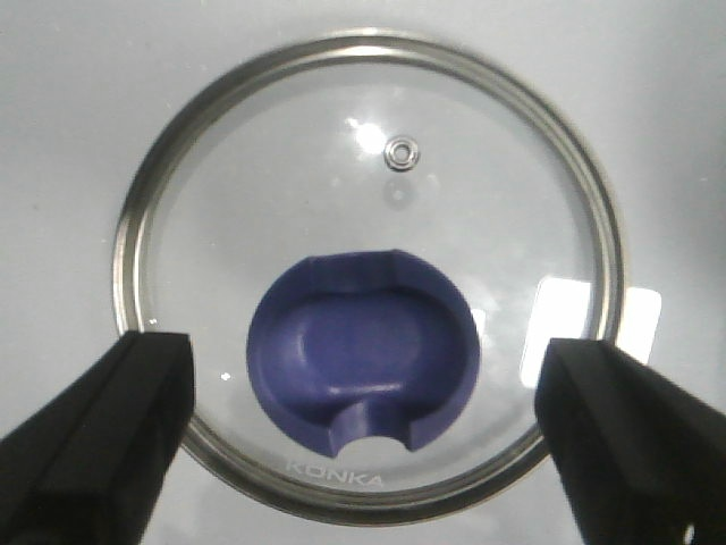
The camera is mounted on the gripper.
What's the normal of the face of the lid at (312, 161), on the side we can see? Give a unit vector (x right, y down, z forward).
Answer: [-0.03, 0.30, -0.95]
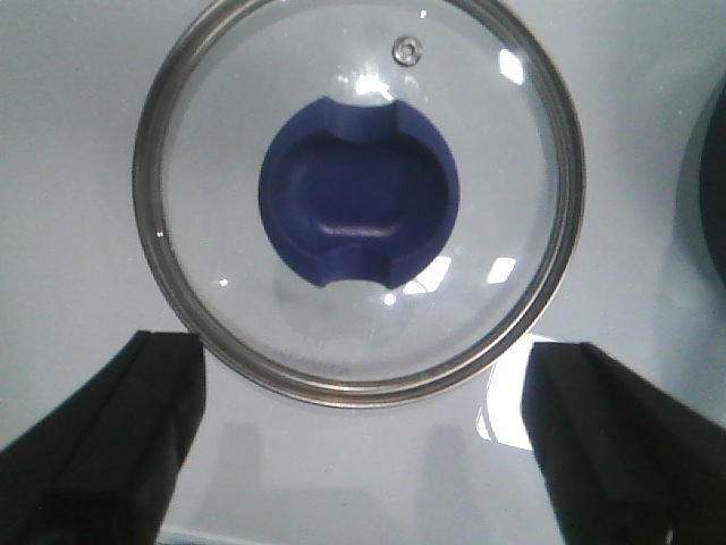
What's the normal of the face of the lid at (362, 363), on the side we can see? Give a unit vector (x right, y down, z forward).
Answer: [-0.01, 0.19, -0.98]
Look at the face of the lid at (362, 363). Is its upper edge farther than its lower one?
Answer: no
